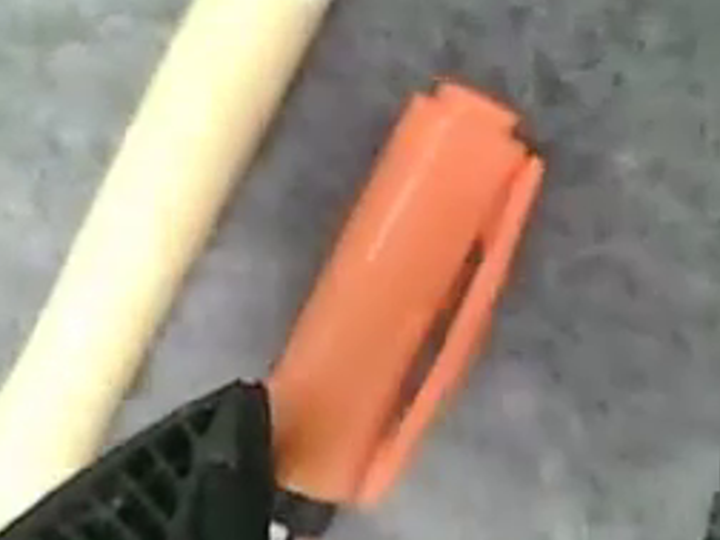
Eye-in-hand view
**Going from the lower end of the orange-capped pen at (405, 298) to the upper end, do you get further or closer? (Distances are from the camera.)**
Closer

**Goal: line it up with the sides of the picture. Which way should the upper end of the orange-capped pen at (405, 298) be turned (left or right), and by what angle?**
Turn it 26 deg left

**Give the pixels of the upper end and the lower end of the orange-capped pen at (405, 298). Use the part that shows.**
(502, 102) and (306, 497)

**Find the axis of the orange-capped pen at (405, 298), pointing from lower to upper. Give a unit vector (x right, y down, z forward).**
x=0.43, y=-0.88, z=-0.18

